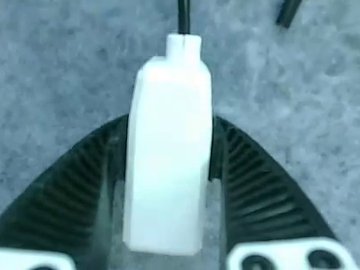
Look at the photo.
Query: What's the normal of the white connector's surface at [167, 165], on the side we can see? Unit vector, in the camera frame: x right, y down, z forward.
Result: (-0.13, 0.20, -0.97)
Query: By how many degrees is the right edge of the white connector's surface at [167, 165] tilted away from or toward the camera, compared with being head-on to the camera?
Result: Toward the camera by 10°.
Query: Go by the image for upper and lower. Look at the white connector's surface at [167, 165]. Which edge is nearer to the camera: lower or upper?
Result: The upper edge.
